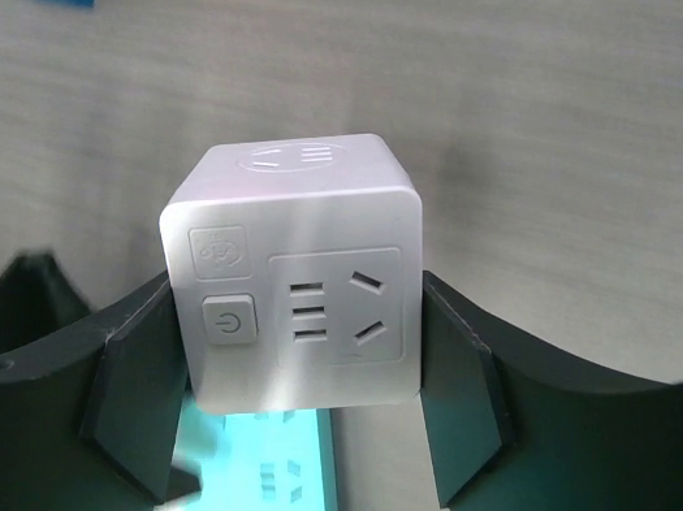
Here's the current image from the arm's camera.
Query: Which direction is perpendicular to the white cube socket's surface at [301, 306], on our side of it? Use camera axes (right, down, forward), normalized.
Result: x=0.04, y=0.39, z=-0.92
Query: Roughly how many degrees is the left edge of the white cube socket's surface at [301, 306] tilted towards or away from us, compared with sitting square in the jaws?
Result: away by 1°
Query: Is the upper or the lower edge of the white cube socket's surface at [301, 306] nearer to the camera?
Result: upper
